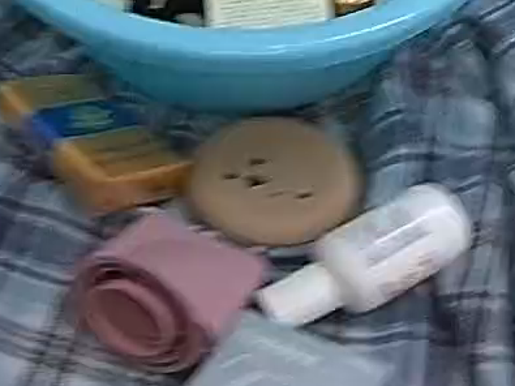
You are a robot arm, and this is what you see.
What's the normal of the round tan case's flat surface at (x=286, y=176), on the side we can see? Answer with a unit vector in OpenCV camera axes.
[0.04, -0.59, -0.80]
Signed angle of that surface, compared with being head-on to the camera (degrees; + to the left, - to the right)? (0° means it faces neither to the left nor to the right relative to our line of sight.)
-5
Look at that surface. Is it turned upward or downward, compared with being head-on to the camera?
upward
